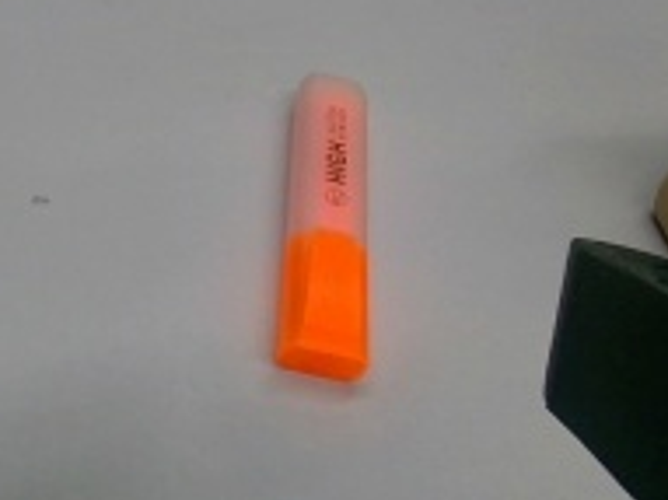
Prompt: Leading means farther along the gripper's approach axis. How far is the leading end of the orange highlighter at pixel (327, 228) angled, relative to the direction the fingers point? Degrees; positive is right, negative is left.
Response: 8

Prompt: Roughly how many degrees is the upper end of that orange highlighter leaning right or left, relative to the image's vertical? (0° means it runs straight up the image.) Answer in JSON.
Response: {"direction": "right", "degrees": 1}

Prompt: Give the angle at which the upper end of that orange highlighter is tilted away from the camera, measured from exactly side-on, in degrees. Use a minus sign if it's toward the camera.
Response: 44

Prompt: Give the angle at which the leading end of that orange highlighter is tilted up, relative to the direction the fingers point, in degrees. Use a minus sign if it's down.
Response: 34

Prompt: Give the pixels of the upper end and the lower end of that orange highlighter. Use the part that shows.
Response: (330, 74) and (324, 379)

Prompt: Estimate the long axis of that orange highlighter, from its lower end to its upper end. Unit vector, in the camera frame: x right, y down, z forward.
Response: [0.01, -0.76, 0.65]

